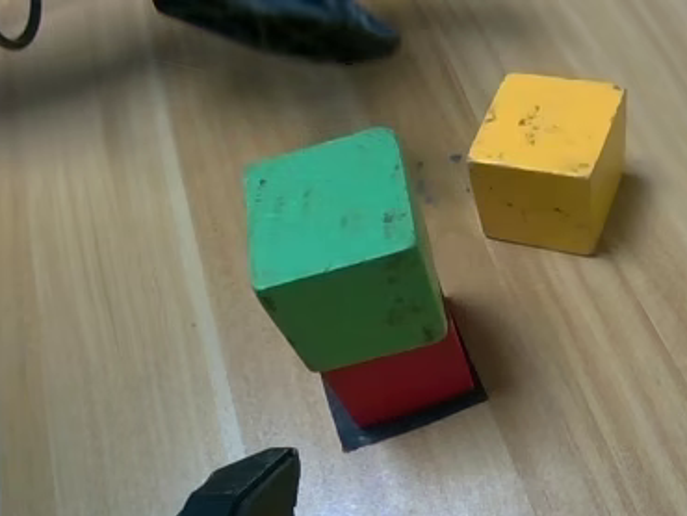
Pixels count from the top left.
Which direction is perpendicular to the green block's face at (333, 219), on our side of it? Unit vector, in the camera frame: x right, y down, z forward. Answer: x=-0.27, y=-0.60, z=-0.75
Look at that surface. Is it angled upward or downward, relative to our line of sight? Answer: upward
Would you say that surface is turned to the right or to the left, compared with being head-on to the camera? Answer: to the left
